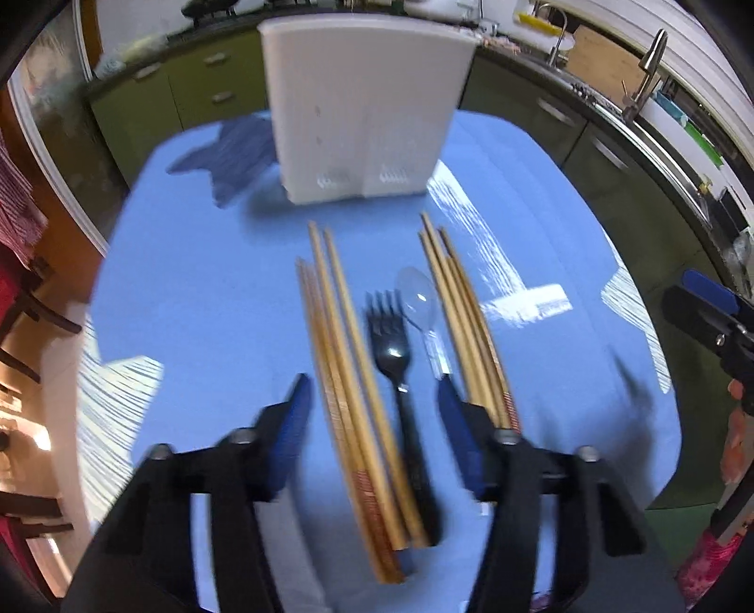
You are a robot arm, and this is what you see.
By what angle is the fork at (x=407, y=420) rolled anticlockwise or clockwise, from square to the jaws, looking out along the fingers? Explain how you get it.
Ends: upper (x=377, y=292); lower (x=435, y=545)
Axis, lower to upper (right, down, forward): x=-0.21, y=-0.89, z=0.41
Fingers: x=-0.02, y=-0.25, z=0.97
Result: 15 degrees anticlockwise.
